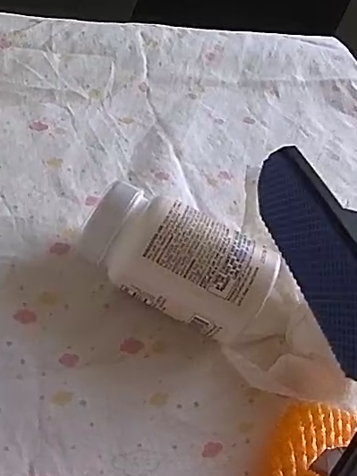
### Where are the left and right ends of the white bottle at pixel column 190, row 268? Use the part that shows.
column 94, row 209 and column 287, row 323

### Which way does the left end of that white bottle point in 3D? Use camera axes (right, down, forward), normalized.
[-0.85, -0.53, 0.00]

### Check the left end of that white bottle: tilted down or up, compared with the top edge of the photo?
Up

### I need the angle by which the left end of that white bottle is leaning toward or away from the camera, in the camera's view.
3° toward

